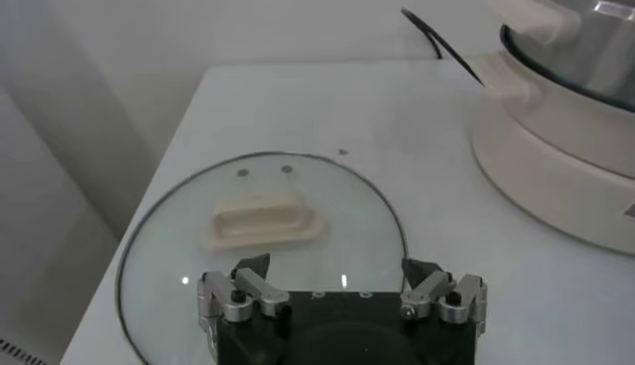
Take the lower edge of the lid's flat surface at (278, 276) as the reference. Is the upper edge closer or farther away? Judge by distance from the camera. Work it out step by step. Normal (right, down, forward): (-0.01, -0.69, -0.72)
Result: Farther away
